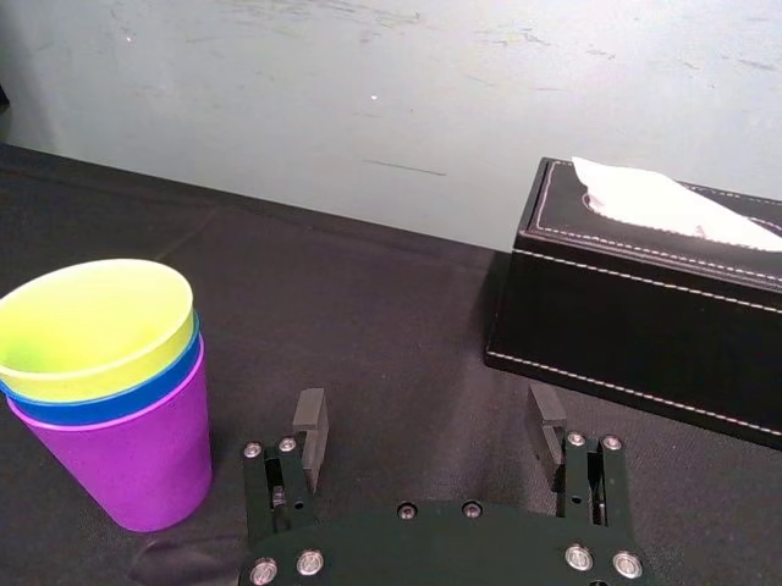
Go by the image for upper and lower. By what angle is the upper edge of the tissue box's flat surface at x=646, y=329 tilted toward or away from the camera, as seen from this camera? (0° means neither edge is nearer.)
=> 36° toward
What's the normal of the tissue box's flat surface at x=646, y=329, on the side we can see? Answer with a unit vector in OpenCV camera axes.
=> (-0.35, 0.53, -0.77)
